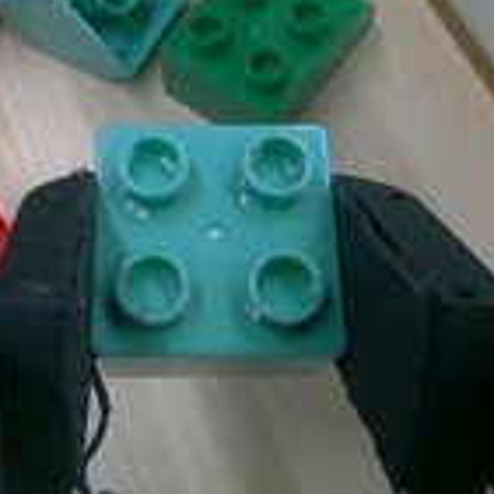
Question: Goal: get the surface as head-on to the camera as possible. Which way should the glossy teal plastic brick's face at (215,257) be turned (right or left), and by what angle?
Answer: Turn it 3° left.

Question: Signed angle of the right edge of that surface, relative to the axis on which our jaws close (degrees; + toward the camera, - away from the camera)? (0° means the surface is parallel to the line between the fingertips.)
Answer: 3

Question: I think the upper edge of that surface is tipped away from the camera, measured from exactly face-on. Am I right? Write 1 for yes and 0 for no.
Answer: 1

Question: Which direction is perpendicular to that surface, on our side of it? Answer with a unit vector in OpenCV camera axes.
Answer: (0.08, -0.32, -0.94)

